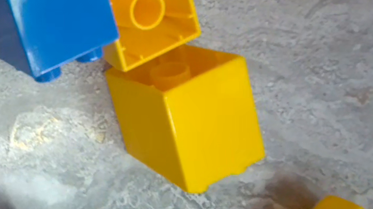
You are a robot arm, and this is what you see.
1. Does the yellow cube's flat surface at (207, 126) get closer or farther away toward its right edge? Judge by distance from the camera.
farther away
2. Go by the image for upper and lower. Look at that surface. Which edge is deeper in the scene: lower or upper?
the lower edge
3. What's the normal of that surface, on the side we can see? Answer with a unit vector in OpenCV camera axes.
(0.67, 0.28, -0.69)
